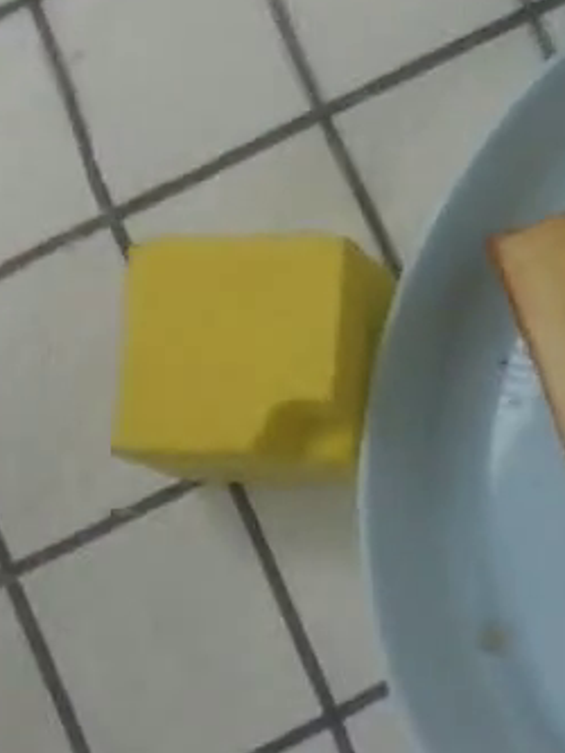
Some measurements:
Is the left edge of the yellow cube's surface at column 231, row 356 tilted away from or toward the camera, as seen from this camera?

away from the camera

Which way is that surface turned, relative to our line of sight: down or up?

up

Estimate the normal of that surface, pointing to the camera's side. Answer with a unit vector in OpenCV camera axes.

(-0.33, -0.15, -0.93)

